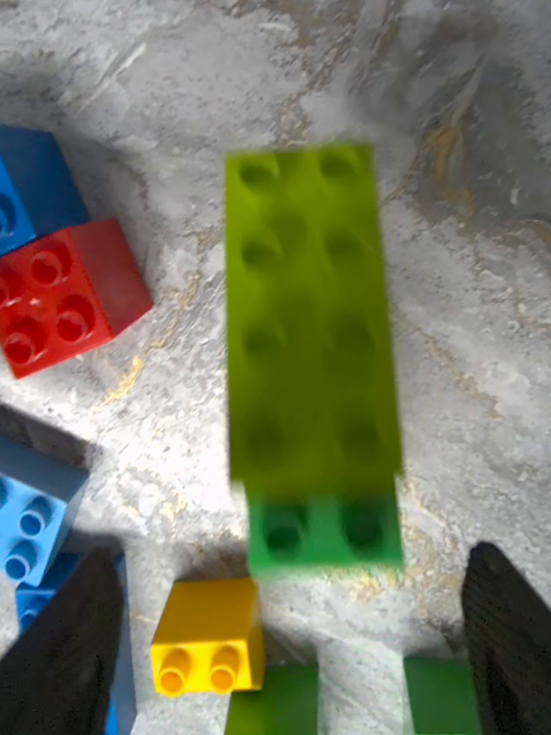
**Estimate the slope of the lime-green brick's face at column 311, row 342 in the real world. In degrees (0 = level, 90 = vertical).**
21 degrees

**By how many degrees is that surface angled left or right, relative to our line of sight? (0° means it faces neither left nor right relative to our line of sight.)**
1 degree left

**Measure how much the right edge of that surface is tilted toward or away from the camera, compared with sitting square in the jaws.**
2 degrees toward the camera

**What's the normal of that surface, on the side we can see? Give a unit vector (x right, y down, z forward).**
(-0.08, -0.04, -1.00)

